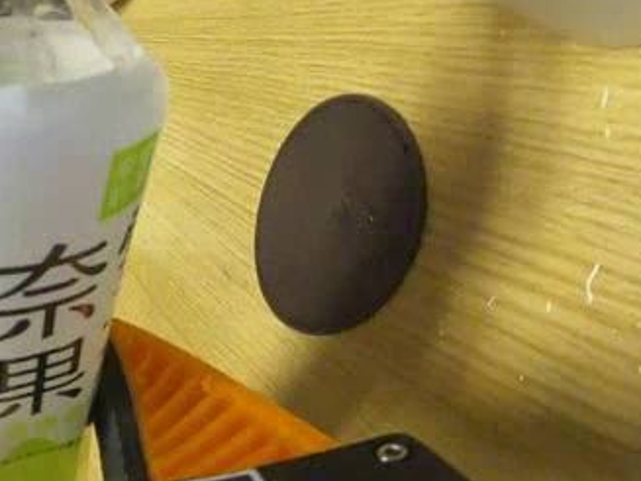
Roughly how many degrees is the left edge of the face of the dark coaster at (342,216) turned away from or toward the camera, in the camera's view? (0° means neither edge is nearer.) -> 43 degrees away from the camera
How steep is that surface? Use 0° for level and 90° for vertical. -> 3 degrees
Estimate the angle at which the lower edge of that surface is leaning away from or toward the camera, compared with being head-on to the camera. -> 5 degrees toward the camera
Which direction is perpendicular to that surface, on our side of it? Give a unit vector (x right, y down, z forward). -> [-0.70, -0.05, -0.71]
